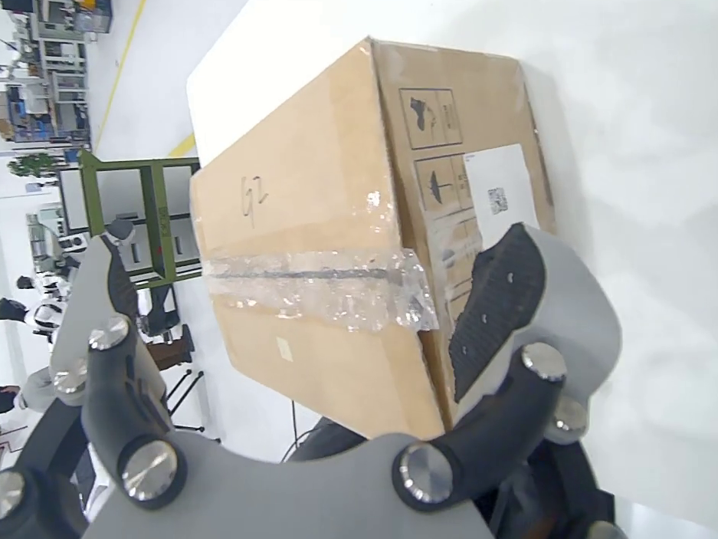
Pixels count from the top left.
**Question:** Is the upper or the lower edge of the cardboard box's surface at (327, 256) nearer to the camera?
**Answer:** upper

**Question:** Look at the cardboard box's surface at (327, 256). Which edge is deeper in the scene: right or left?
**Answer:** left

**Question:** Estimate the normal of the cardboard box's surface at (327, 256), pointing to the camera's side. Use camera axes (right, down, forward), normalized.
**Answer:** [-0.70, 0.28, -0.65]

